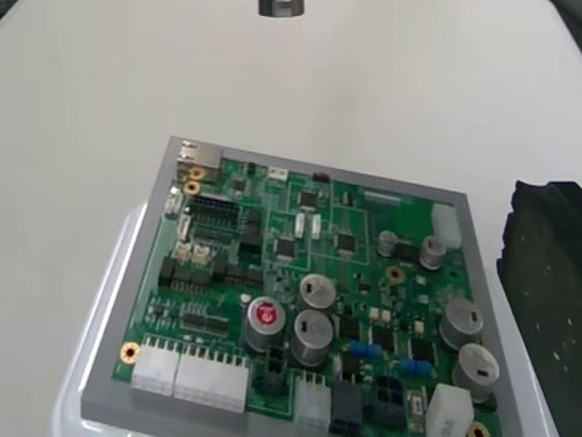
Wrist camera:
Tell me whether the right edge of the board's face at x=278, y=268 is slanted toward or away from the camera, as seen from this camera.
away

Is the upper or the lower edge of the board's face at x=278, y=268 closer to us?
lower

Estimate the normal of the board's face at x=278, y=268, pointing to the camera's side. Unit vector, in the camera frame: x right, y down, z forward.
(0.13, -0.64, -0.76)

